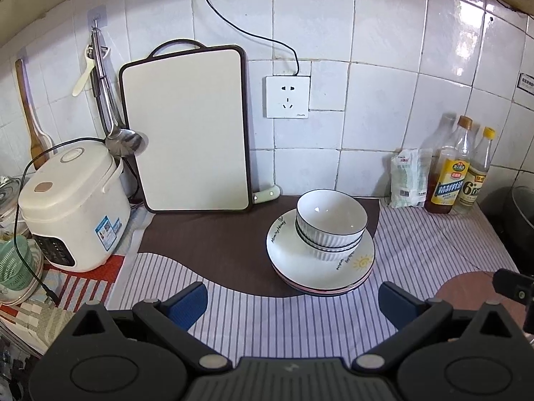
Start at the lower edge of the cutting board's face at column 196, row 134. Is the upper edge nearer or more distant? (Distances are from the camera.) nearer
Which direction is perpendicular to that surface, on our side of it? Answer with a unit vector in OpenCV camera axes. [-0.02, 0.52, -0.85]
